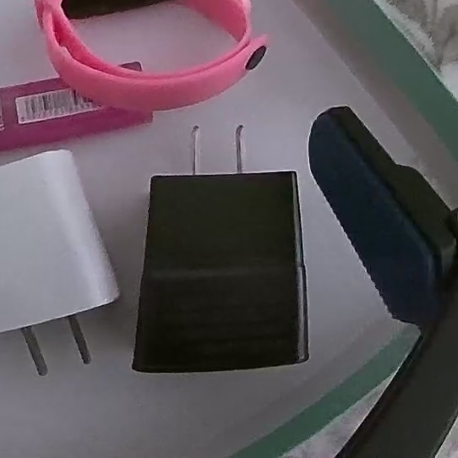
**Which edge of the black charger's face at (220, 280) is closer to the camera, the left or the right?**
the left edge

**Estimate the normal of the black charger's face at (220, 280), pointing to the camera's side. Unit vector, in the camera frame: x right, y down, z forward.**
x=0.15, y=-0.09, z=-0.98

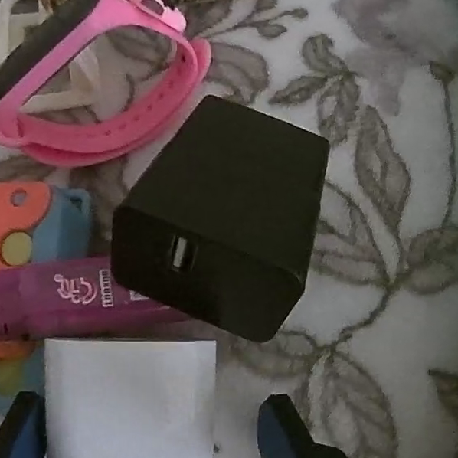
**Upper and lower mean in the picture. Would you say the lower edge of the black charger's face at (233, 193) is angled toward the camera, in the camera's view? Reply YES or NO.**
YES

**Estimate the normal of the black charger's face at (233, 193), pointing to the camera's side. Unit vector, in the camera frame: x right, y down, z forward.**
x=0.21, y=-0.64, z=-0.74

